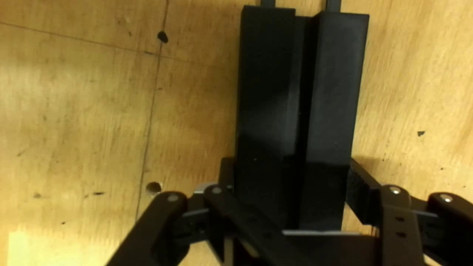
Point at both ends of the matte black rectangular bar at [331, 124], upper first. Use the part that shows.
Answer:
[340, 10] and [323, 232]
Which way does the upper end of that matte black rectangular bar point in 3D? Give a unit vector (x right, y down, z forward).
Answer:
(0.00, -0.98, -0.21)
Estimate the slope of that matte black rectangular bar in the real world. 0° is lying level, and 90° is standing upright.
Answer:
2 degrees
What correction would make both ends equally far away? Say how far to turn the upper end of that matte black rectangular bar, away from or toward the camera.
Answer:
Turn it away from the camera by 11 degrees
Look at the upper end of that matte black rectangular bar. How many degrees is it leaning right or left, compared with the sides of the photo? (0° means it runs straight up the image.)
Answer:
Right by 4 degrees
